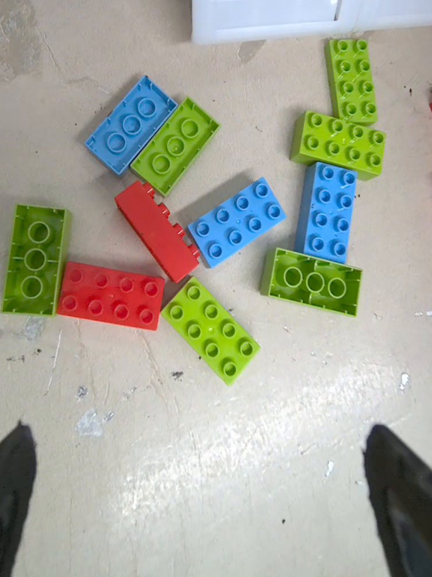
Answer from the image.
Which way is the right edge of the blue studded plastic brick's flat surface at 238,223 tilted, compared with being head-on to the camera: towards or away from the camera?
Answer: away from the camera
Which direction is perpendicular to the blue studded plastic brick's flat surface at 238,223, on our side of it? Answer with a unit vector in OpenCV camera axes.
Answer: (0.17, 0.00, -0.99)
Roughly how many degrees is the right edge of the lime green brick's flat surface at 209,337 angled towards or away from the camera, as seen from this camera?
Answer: away from the camera by 9°
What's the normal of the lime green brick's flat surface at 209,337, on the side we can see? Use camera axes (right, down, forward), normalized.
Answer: (0.17, 0.01, -0.99)
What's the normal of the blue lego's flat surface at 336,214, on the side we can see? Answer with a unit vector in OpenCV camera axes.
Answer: (0.17, 0.02, -0.99)
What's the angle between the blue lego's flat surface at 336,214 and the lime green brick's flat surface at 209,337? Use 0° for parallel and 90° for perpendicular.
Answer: 1°
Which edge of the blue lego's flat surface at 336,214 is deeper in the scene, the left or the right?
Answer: the right edge
